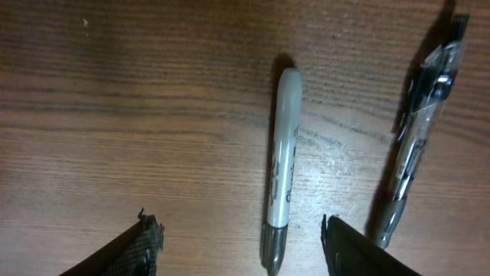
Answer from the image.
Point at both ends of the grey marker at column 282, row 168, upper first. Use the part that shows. column 292, row 68 and column 270, row 275
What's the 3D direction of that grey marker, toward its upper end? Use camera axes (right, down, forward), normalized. x=0.03, y=-0.91, z=-0.42
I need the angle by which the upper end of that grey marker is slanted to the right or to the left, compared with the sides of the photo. 6° to the right
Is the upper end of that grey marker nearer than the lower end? Yes
